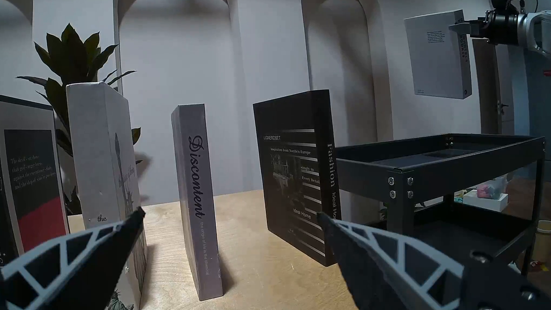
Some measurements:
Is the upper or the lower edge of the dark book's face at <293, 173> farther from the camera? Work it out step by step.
Normal (right, down, forward): (-0.85, 0.16, -0.50)
Result: lower
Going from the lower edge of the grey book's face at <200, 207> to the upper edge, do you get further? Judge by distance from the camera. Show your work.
Normal (right, down, forward): (0.38, 0.09, -0.92)
Result: no
